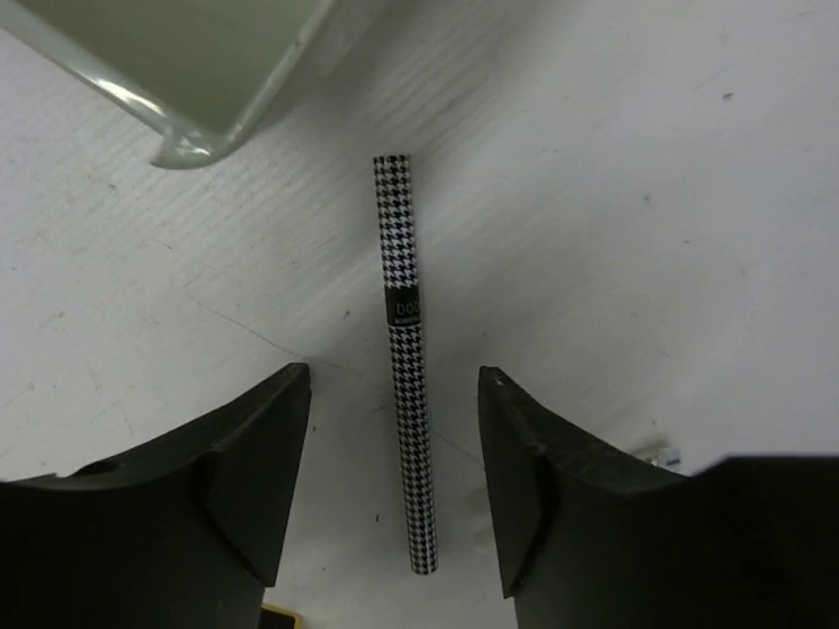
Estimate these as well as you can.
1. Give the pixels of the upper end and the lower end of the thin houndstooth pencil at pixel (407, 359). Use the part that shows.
(390, 155) and (425, 574)
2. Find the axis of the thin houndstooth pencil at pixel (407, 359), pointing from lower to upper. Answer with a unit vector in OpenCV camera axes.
(-0.07, -0.97, -0.24)
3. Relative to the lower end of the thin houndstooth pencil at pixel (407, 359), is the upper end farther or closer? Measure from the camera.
Closer.
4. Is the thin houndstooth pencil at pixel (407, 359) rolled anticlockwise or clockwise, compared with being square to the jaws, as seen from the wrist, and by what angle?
Anticlockwise by 5°.
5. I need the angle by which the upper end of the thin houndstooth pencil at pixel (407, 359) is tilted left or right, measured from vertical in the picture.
Left by 5°.
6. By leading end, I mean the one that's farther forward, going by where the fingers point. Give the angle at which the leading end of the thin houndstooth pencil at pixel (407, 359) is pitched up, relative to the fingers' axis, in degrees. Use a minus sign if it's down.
54
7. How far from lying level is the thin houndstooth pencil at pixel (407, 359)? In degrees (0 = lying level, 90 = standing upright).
0°.
